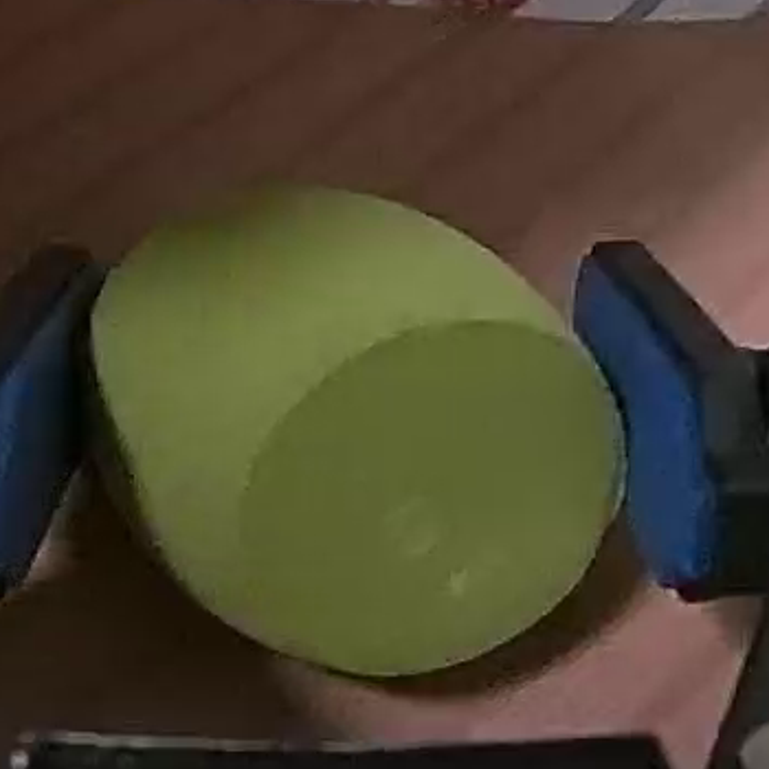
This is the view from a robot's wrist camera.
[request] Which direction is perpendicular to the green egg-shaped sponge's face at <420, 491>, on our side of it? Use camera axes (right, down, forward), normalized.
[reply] [0.37, 0.43, -0.82]
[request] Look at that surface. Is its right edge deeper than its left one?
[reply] Yes
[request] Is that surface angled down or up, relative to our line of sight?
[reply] Down
